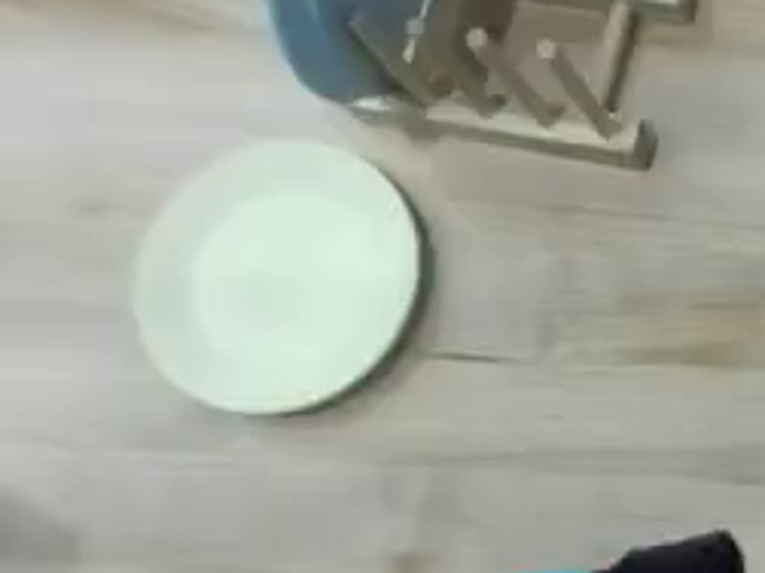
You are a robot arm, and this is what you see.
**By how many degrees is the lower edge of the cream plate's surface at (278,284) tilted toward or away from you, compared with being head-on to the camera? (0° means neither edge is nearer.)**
toward by 22 deg

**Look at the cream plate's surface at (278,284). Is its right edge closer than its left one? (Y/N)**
Y

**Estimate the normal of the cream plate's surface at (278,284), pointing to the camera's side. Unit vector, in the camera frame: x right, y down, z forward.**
(-0.48, -0.31, -0.82)

